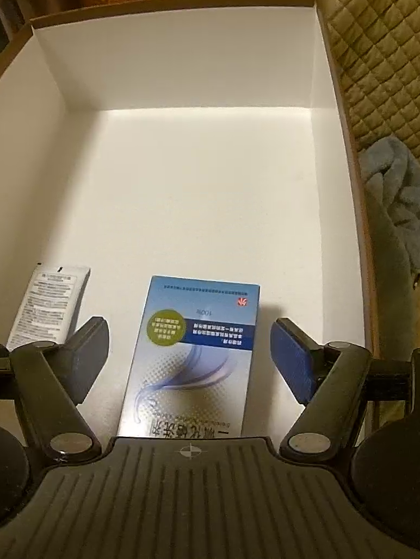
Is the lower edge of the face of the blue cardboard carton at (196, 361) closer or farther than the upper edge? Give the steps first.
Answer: Normal (right, down, forward): x=-0.09, y=-0.43, z=-0.90
Result: closer
